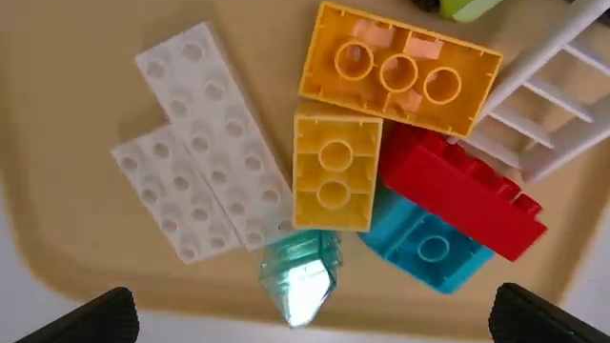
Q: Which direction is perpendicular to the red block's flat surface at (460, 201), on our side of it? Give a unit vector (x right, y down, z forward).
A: [-0.25, 0.47, -0.85]
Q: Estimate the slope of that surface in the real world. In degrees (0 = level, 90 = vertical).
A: 12 deg.
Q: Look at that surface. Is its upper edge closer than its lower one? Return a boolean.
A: True
